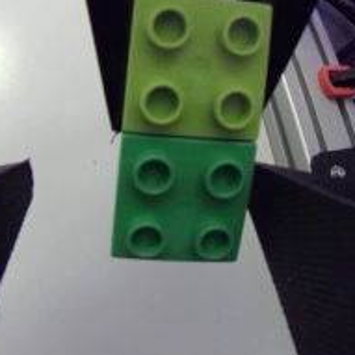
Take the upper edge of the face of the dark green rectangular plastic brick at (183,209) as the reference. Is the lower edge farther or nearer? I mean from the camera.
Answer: Farther
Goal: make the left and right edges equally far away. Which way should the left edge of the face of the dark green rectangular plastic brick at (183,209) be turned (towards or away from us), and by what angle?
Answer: Turn it away from us by 10 deg
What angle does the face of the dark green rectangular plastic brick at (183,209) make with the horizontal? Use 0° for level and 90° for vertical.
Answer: 36 deg
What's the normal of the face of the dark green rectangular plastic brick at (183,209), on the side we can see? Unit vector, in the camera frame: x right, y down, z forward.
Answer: (0.14, 0.27, -0.95)
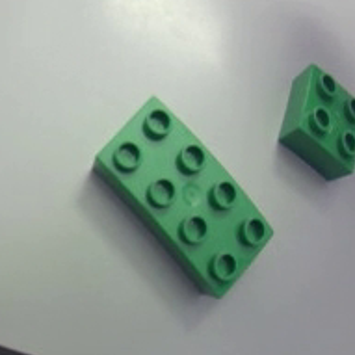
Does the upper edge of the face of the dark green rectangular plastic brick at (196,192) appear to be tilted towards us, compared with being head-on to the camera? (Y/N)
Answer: N
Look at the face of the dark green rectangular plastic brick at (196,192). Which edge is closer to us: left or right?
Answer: The left edge
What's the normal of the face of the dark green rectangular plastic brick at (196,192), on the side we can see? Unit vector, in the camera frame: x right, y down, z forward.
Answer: (0.26, -0.20, -0.94)
